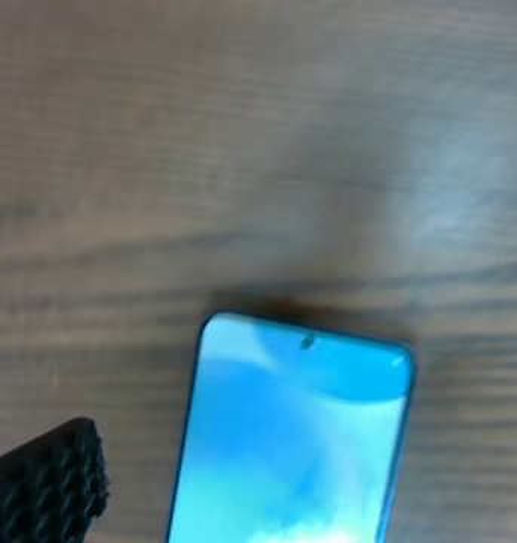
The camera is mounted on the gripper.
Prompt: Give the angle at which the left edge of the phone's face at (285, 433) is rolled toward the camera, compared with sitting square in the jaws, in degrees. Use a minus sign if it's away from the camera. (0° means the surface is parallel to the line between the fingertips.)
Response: -3

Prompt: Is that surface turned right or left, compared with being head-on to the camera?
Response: left

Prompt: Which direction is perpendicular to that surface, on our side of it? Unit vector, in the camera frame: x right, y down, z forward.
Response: x=-0.21, y=0.06, z=-0.98

